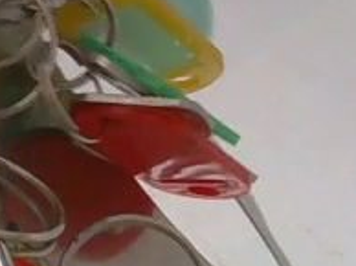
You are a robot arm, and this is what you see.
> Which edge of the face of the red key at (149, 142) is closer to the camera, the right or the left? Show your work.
Normal (right, down, forward): x=0.43, y=0.46, z=-0.78
Result: left
